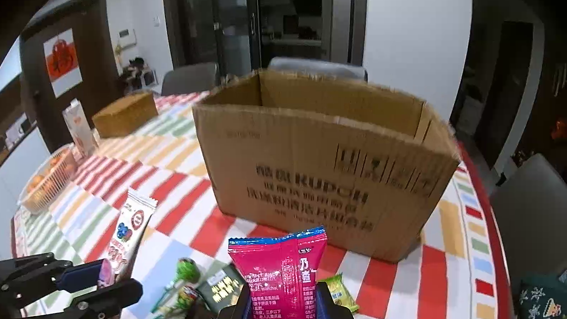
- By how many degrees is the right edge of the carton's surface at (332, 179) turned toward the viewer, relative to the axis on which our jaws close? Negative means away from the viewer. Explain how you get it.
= Normal (right, down, forward): (-0.37, 0.55, -0.75)
Line between the fingertips: (1.00, 0.00, 0.00)
Result: 22
